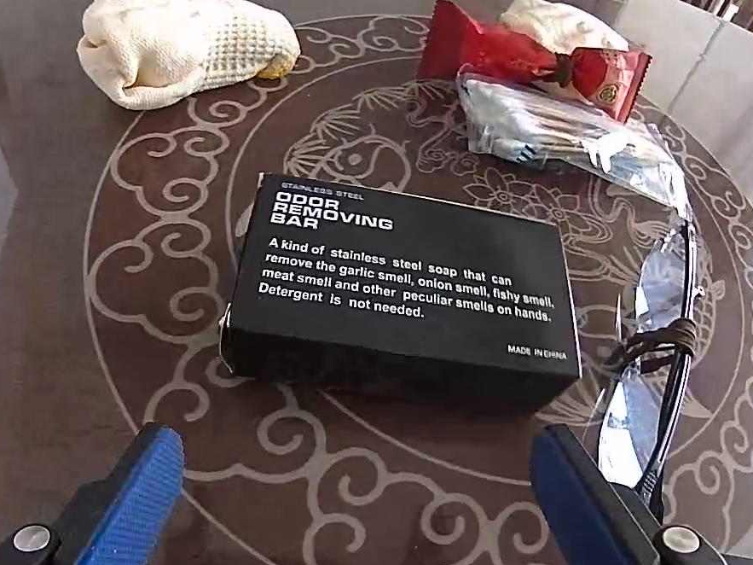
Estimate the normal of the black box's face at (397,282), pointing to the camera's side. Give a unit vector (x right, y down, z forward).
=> [0.18, -0.52, -0.83]
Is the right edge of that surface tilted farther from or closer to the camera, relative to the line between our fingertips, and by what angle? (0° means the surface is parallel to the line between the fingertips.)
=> 7° farther from the camera
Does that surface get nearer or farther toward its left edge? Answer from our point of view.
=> Nearer
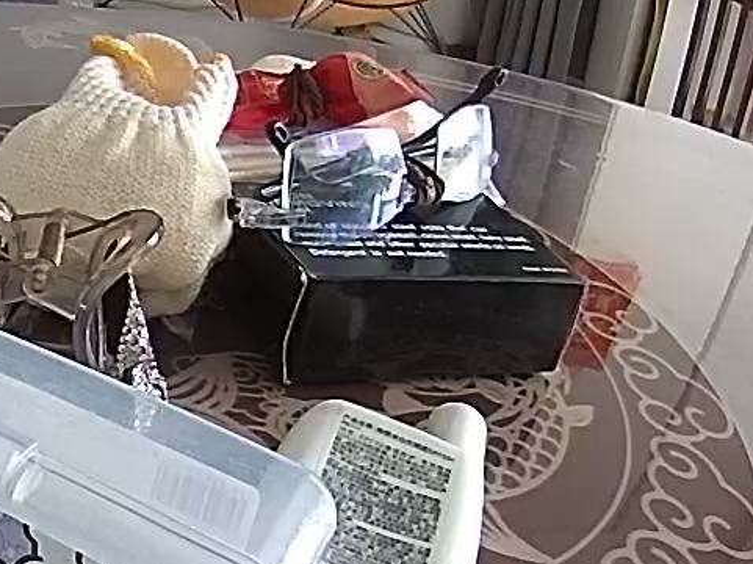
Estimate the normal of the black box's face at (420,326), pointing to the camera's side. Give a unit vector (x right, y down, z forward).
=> [0.49, 0.47, -0.73]
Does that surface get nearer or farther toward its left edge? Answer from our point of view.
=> Nearer
